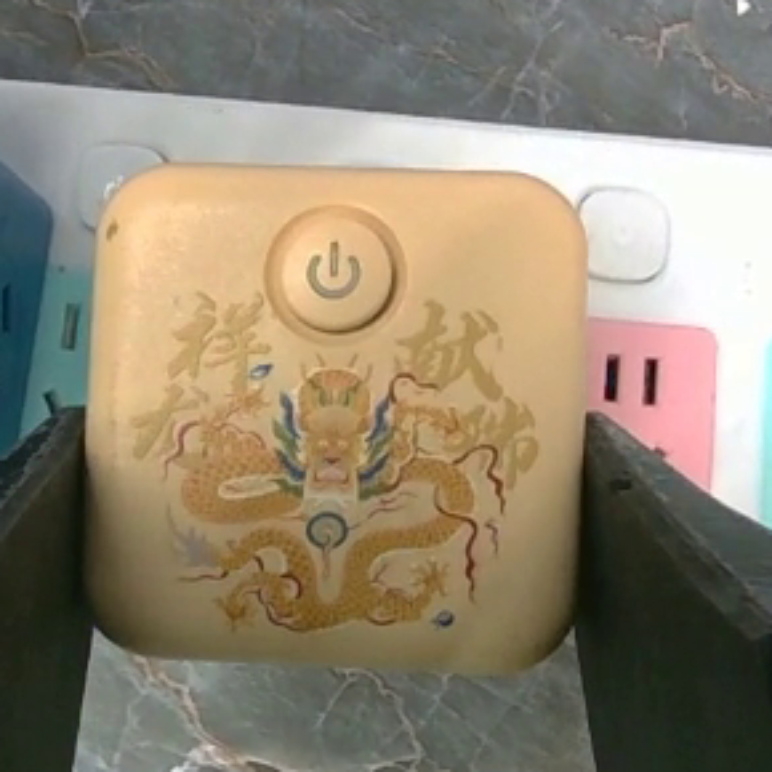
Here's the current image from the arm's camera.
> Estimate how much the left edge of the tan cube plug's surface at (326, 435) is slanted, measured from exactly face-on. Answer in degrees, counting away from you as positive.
2
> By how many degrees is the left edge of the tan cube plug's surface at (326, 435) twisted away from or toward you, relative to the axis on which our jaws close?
Away from me by 1°
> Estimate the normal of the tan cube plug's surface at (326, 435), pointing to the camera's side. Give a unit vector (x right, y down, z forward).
[0.01, -0.01, -1.00]
